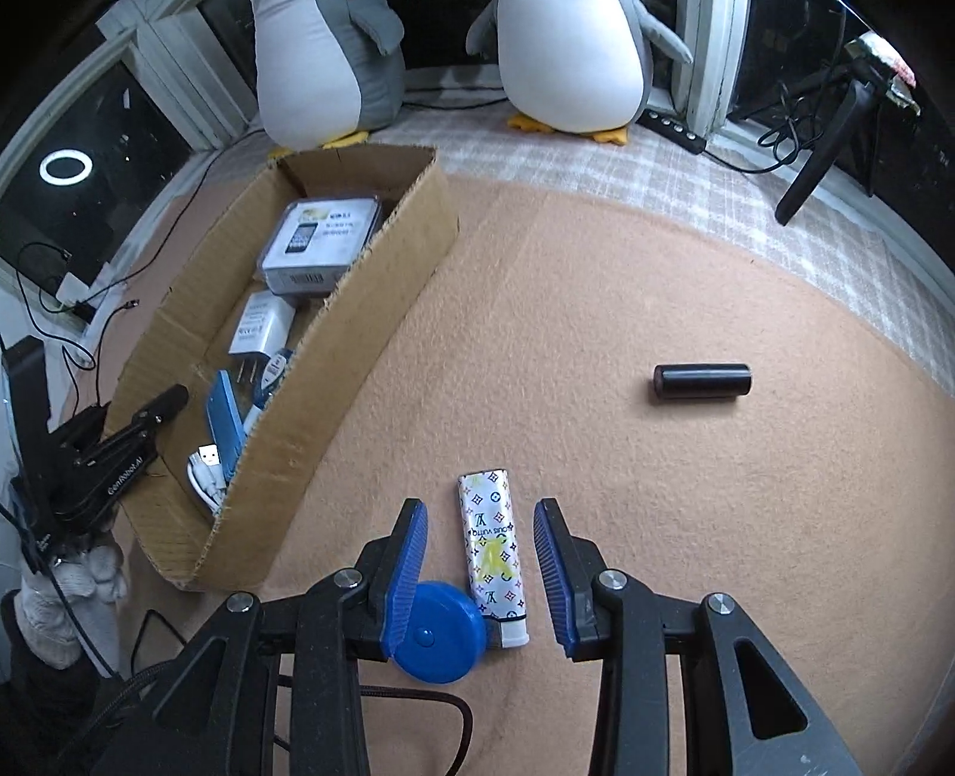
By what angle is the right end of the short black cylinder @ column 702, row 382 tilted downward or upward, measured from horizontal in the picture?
0°.

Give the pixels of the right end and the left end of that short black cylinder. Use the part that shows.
column 751, row 382 and column 653, row 382

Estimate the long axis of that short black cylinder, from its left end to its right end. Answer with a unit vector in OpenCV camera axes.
x=0.98, y=-0.03, z=-0.18

